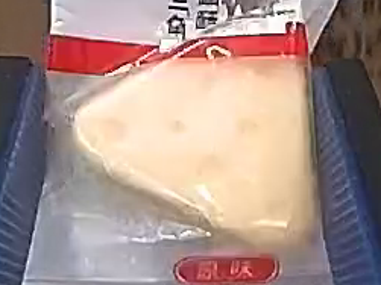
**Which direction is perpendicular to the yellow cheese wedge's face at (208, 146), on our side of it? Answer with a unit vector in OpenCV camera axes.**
[-0.02, -0.32, -0.95]

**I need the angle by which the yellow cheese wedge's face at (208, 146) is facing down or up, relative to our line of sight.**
up by 18 degrees

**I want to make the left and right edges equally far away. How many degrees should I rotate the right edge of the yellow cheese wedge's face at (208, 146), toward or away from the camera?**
0 degrees

